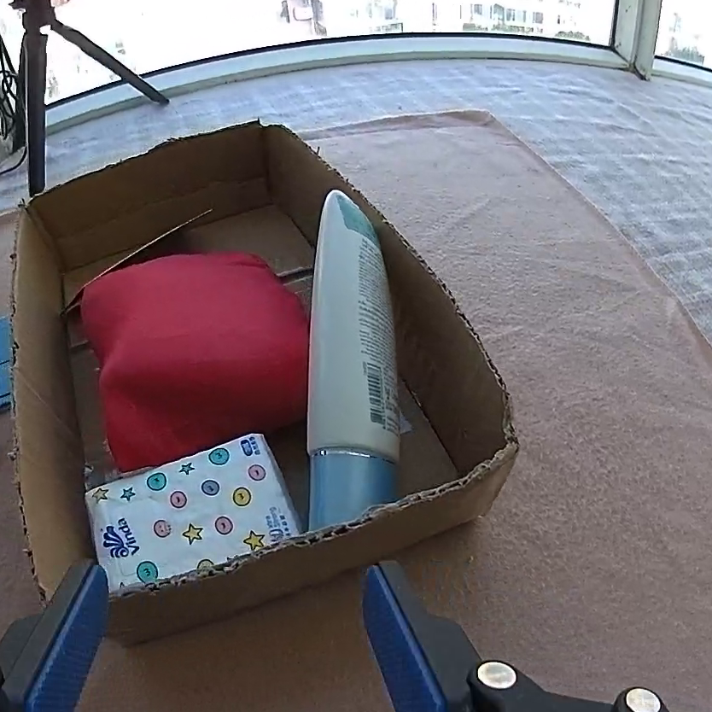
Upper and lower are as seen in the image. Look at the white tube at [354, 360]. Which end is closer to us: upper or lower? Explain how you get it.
Ends: upper [341, 189]; lower [357, 533]
Axis, lower to upper (right, down, forward): [-0.04, -0.92, 0.39]
Result: Lower.
